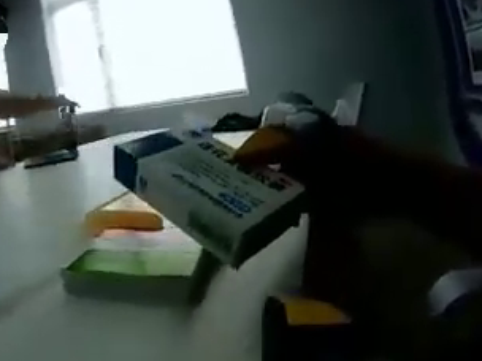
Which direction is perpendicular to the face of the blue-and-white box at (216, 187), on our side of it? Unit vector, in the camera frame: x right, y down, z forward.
[0.21, -0.82, -0.53]

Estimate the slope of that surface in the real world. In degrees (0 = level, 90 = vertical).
24°

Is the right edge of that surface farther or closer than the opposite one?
Farther

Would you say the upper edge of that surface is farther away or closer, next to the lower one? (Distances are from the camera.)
Farther away

